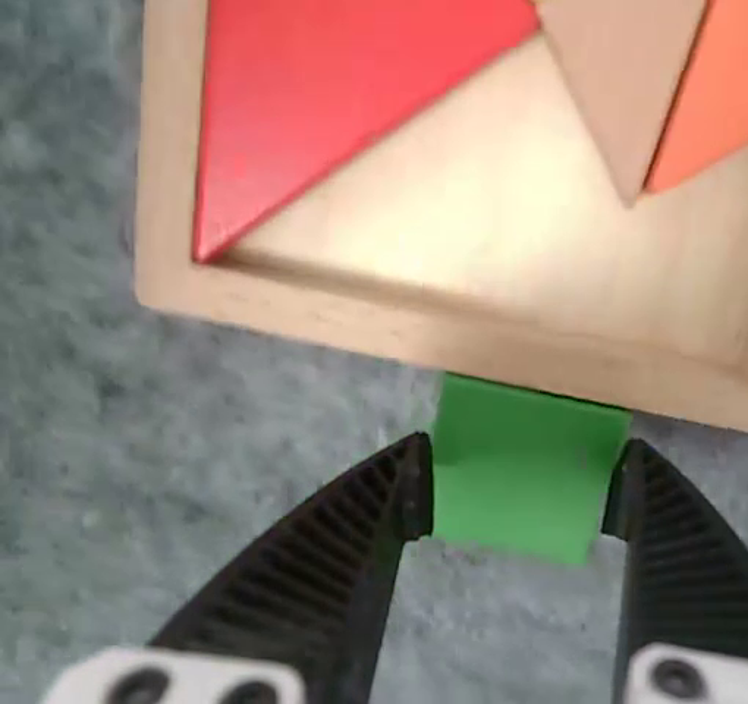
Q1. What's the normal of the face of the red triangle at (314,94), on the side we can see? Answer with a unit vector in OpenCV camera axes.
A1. (-0.17, 0.34, -0.93)

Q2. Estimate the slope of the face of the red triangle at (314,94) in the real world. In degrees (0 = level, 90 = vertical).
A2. 1 deg.

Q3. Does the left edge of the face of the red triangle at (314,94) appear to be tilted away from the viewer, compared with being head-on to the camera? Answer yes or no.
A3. Yes.

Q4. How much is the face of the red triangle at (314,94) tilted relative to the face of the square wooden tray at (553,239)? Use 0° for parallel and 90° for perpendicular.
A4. 0 deg.

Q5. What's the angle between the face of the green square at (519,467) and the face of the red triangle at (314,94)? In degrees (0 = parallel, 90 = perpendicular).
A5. 3 deg.

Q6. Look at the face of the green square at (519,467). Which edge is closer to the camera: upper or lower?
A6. Upper.

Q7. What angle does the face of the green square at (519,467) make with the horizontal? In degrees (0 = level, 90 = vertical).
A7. 3 deg.

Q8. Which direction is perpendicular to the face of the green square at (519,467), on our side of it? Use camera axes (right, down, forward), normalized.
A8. (-0.21, 0.36, -0.91)

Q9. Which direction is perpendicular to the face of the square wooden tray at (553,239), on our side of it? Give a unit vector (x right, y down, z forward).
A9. (-0.17, 0.33, -0.93)

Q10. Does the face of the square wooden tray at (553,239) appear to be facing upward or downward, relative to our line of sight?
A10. Down.

